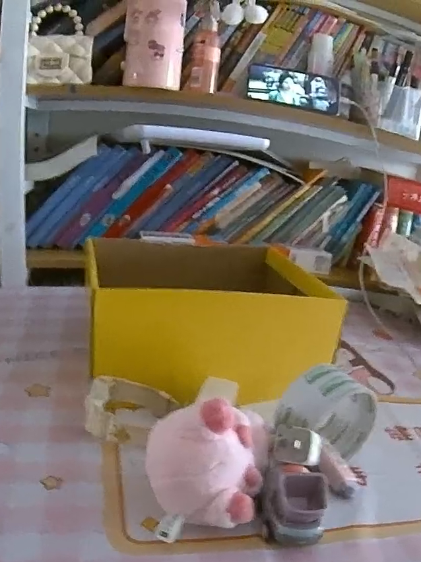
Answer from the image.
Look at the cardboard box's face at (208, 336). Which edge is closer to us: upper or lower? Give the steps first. Normal (right, down, forward): x=0.24, y=0.30, z=-0.92
Result: upper
